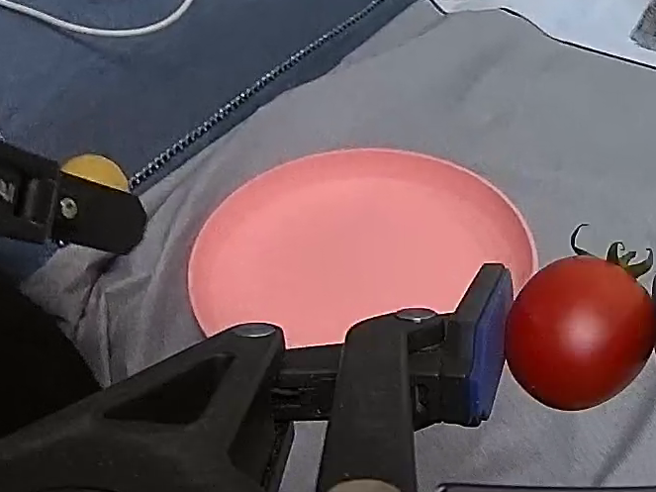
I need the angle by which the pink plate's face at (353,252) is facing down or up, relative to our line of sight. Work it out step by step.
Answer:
Normal (right, down, forward): (-0.10, -0.69, -0.72)
Result: 43 degrees up
